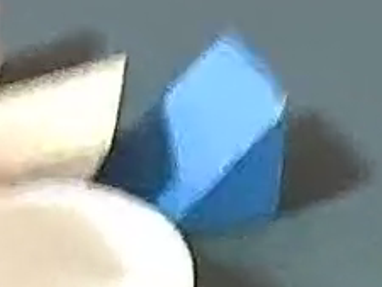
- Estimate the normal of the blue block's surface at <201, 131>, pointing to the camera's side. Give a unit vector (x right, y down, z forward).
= x=-0.62, y=-0.46, z=-0.63
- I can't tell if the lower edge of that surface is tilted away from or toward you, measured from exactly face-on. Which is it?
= Toward.
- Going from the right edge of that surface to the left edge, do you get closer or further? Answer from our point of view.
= Further.
